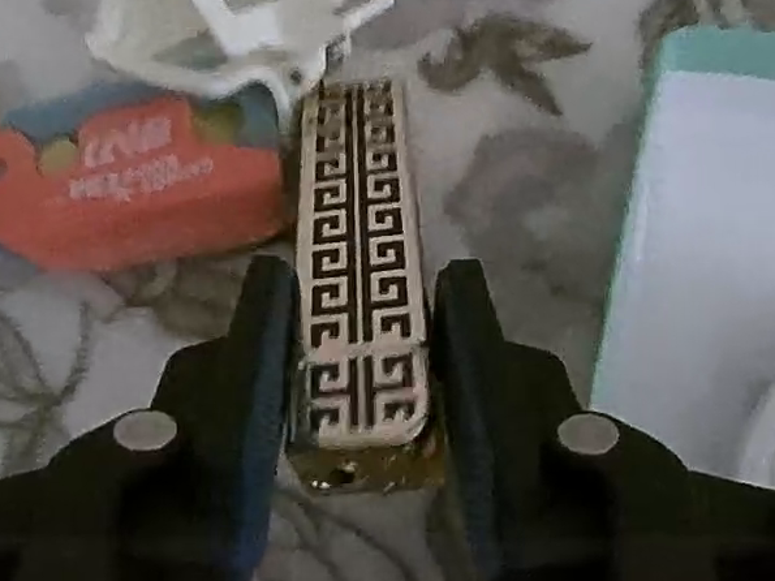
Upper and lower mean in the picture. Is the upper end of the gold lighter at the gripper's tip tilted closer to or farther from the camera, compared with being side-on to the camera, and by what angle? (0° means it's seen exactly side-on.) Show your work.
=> Ends: upper (354, 80); lower (365, 491)
Axis, lower to upper (right, down, forward): (-0.05, -0.80, 0.59)
Result: Farther from the camera by 40°
